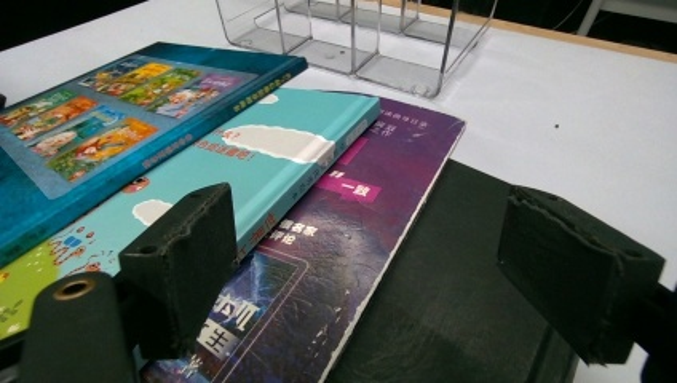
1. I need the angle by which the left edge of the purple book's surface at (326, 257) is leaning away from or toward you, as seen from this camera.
Away from me by 3°.
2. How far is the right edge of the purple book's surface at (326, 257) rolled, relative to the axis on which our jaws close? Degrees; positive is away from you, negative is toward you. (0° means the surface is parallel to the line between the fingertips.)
-2
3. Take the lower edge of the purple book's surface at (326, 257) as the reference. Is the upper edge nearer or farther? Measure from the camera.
Farther.
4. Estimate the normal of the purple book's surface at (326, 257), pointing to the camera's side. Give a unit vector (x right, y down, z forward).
x=-0.02, y=-0.68, z=-0.74
